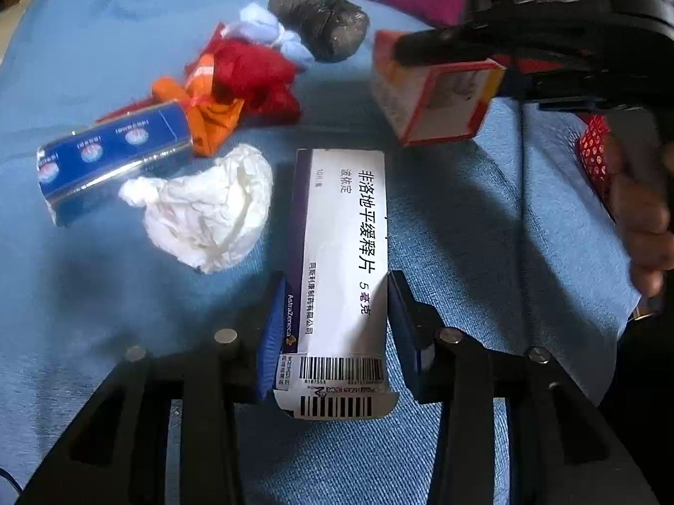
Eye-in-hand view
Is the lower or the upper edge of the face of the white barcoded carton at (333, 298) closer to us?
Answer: lower
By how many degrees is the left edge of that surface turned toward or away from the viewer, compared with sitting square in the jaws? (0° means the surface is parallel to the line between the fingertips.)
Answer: 4 deg toward
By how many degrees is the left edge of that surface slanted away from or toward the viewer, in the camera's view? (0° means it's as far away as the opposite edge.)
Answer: 5 deg toward
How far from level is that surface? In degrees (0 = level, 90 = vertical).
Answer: 5 deg
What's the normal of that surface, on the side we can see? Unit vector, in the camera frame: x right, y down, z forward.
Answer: [0.10, -0.47, -0.88]
